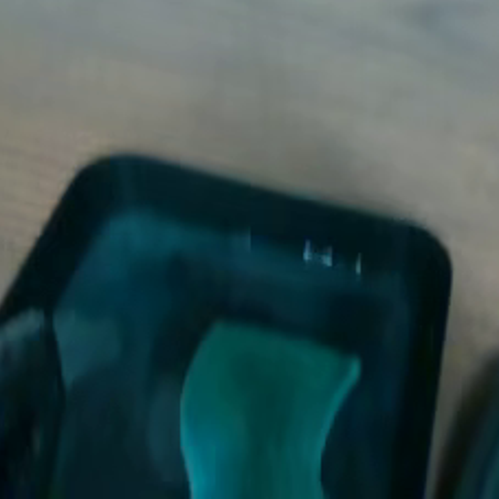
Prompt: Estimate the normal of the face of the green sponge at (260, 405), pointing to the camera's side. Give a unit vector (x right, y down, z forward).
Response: (-0.02, -0.43, -0.90)

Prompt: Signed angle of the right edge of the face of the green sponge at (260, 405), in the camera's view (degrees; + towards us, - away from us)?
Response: 0

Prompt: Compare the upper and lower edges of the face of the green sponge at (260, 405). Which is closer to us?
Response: lower

